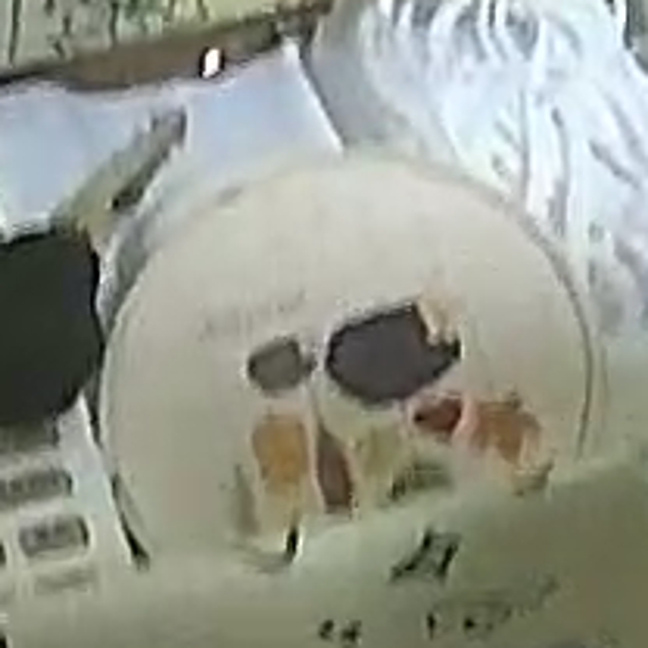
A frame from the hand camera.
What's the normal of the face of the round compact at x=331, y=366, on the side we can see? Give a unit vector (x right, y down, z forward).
x=-0.19, y=-0.37, z=-0.91
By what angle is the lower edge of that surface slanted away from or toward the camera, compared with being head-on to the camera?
toward the camera by 21°
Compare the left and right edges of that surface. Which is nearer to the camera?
the right edge
